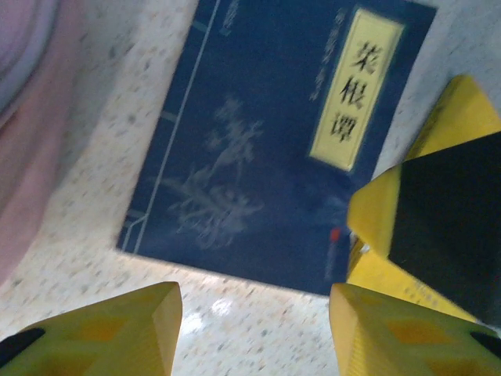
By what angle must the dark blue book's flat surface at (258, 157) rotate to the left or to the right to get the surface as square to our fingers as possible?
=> Turn it 25 deg left.
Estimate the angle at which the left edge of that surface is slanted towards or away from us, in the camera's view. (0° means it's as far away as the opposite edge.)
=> 23 deg towards.
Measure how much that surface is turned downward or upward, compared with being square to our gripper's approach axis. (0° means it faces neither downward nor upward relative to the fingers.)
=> 27 deg up.
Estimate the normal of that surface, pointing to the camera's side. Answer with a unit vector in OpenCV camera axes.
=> [0.37, 0.00, -0.93]
